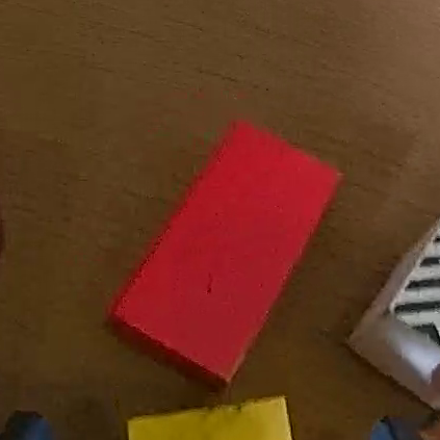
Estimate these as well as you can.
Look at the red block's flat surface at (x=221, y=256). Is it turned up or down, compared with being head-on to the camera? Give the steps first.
Normal (right, down, forward): x=0.10, y=-0.39, z=-0.91
Result: up

